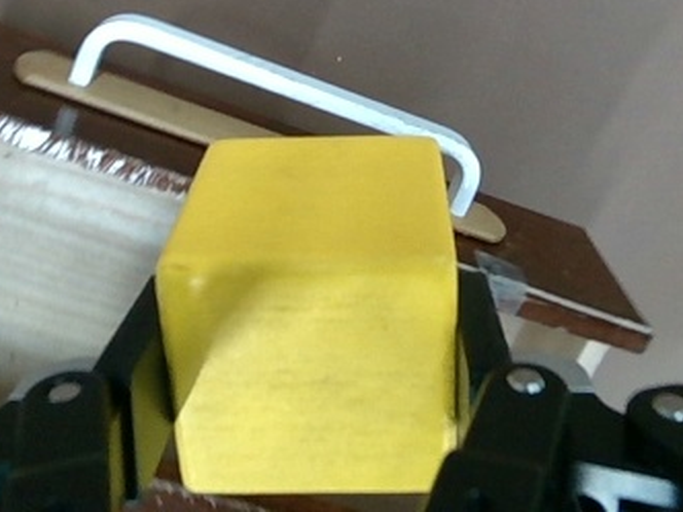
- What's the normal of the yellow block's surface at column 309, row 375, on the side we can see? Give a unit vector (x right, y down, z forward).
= [-0.07, 0.49, -0.87]
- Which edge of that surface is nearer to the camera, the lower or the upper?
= Upper
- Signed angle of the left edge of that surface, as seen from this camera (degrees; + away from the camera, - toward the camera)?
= 7
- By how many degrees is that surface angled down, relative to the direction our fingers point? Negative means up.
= 7
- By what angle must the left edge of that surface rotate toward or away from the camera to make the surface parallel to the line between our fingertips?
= Turn it toward the camera by 3°
